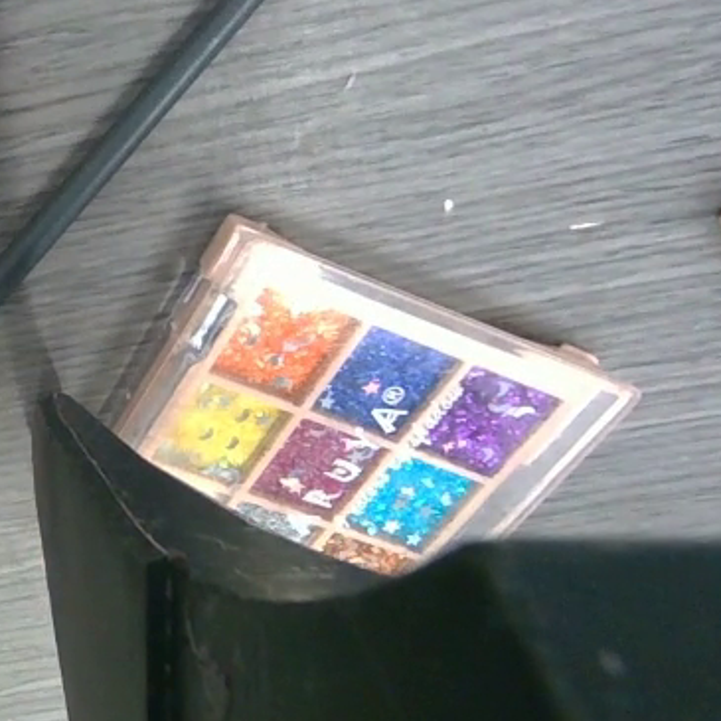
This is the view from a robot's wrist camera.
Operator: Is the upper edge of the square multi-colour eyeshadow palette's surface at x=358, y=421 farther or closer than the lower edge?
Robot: closer
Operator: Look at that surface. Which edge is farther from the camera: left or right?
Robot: right
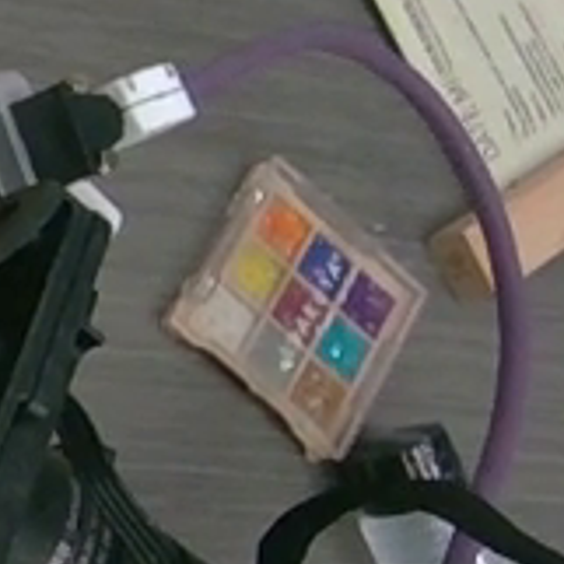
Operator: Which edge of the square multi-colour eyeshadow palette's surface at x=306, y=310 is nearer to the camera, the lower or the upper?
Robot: lower
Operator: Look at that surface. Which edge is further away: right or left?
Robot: right
